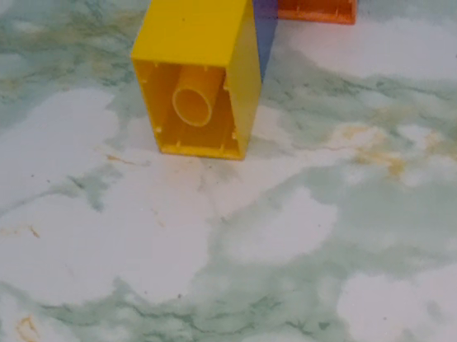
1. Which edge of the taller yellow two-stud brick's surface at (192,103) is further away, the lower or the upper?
lower
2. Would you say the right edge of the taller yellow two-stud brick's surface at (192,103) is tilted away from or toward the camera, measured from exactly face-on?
toward
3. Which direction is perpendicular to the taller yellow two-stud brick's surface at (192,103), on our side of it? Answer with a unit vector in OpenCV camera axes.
x=-0.22, y=0.60, z=-0.77
